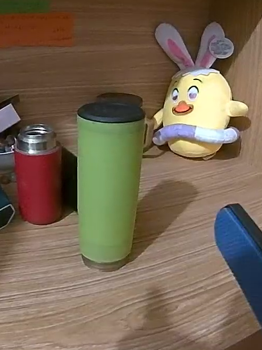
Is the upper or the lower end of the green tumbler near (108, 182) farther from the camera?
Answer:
lower
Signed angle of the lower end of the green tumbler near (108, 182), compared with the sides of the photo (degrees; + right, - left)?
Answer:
-2
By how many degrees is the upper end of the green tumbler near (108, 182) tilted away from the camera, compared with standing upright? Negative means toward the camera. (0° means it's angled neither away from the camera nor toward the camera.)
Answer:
0
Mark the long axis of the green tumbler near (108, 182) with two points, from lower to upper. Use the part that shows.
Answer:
(105, 266) and (110, 97)
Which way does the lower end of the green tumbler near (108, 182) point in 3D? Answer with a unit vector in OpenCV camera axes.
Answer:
x=-0.05, y=0.89, z=0.46
